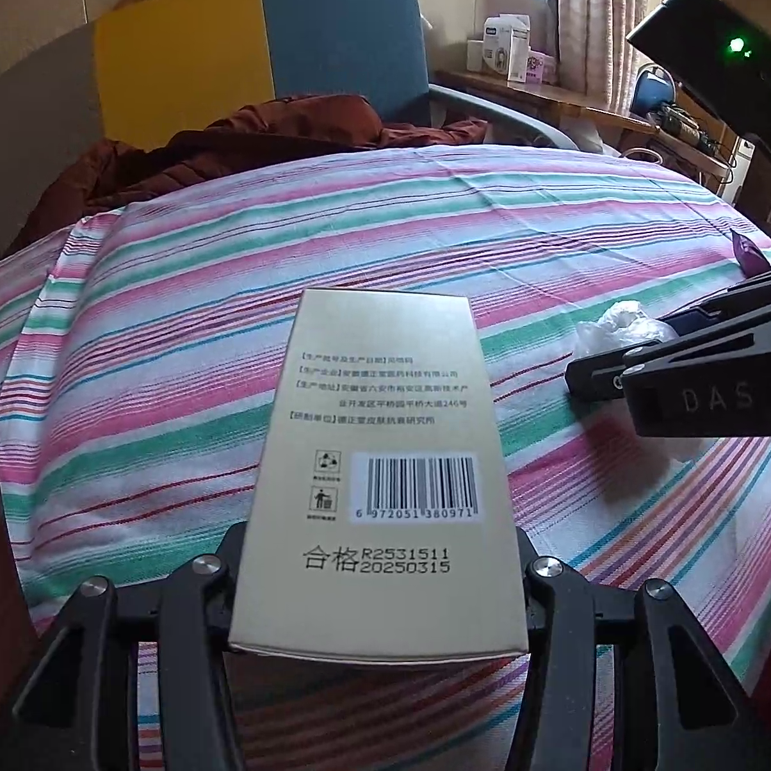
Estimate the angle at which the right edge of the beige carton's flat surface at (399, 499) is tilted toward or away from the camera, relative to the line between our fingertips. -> 0°
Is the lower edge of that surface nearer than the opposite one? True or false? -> true
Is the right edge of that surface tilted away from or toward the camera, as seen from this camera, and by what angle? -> 4° away
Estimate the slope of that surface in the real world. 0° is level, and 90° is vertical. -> 1°
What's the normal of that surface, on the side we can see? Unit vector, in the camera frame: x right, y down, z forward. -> x=0.04, y=-0.63, z=-0.77
